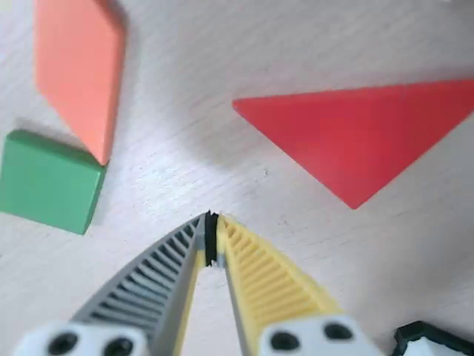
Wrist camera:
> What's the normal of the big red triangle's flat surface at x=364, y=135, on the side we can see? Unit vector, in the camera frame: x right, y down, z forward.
x=0.05, y=0.48, z=-0.88
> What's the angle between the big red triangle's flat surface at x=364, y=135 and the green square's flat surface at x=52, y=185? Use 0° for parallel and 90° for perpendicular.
2°.
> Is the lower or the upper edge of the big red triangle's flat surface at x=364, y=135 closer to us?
Upper.
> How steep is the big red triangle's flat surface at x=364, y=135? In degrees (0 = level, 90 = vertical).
2°.
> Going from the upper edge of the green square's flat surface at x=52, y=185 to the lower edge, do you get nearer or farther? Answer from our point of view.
Farther.
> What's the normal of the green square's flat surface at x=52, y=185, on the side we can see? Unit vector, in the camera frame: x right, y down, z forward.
x=0.07, y=0.50, z=-0.86
